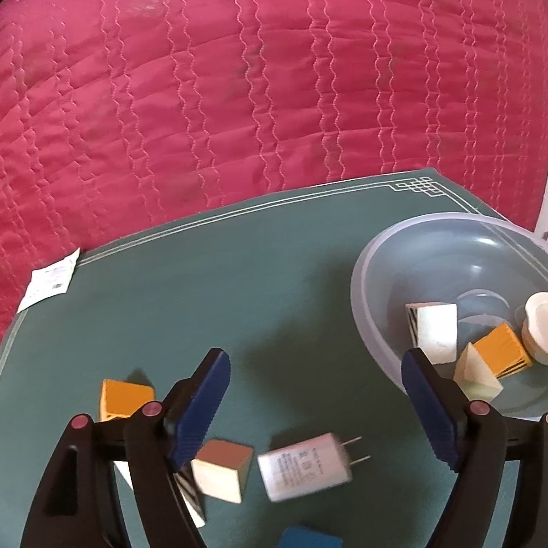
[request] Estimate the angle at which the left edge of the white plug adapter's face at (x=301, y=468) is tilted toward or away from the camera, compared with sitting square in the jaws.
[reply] Away from the camera by 7°
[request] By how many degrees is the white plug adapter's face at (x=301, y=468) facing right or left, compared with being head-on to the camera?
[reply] Left by 10°
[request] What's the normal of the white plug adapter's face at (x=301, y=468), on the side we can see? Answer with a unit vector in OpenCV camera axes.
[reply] (-0.22, -0.73, -0.65)
